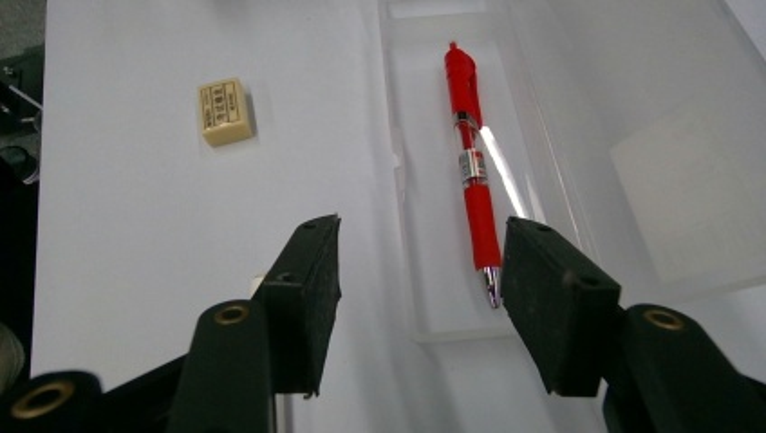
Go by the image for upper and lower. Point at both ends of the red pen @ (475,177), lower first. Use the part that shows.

(493,307) and (456,41)

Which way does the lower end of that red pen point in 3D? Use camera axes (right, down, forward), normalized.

x=0.02, y=0.91, z=-0.42

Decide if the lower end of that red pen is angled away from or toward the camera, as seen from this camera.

Toward

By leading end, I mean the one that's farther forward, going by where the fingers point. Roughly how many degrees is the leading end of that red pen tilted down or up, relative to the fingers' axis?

47 degrees up

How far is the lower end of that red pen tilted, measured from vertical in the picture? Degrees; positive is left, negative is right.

-8

